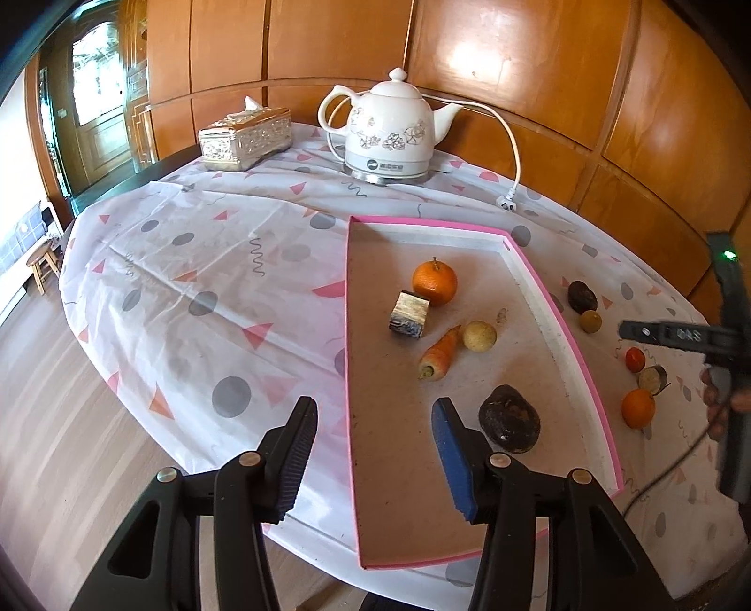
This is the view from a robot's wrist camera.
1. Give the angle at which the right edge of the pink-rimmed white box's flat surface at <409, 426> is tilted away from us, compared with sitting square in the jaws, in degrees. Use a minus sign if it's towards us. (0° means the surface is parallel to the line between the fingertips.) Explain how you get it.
Normal (right, down, forward): [0.10, -0.68, -0.72]
Line between the fingertips: [1.00, 0.01, 0.02]
Result: 5
